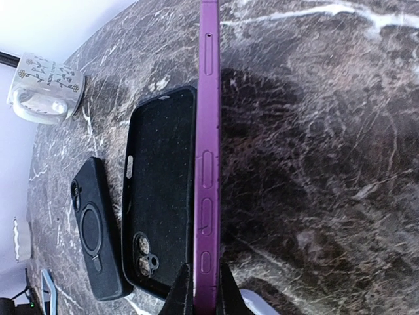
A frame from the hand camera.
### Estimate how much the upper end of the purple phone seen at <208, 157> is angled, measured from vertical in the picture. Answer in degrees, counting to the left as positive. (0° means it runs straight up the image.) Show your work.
Ends: upper <210, 0>; lower <204, 314>
Result: -1

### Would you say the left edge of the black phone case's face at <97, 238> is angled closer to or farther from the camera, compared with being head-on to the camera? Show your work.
Normal (right, down, forward): [-0.57, -0.16, -0.80]
Result: farther

